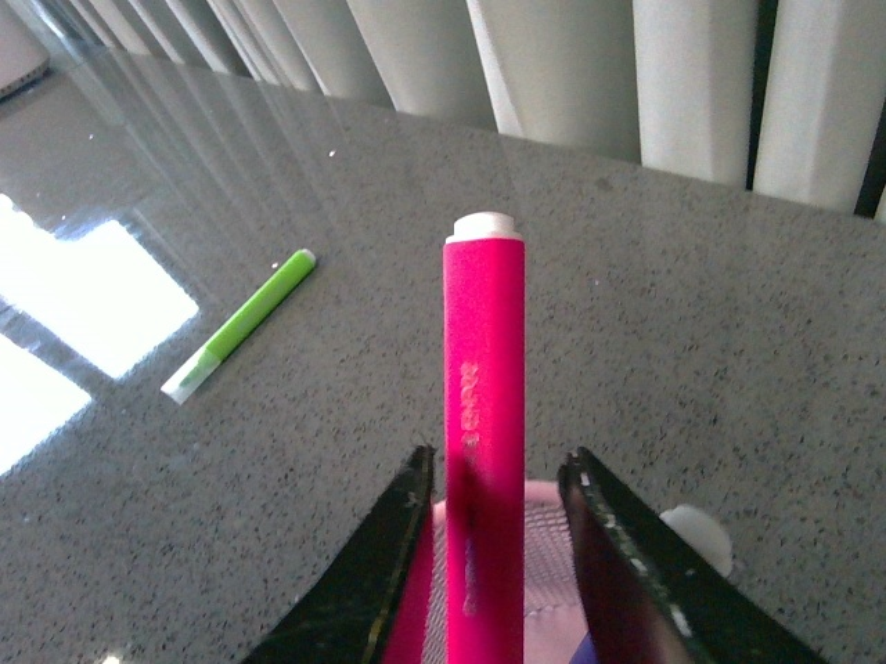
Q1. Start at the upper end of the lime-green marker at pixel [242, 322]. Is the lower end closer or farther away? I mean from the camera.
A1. closer

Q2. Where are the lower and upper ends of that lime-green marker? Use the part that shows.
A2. [170, 396] and [310, 252]

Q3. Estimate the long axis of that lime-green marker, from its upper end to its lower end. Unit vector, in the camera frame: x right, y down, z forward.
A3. (-0.56, 0.73, -0.39)

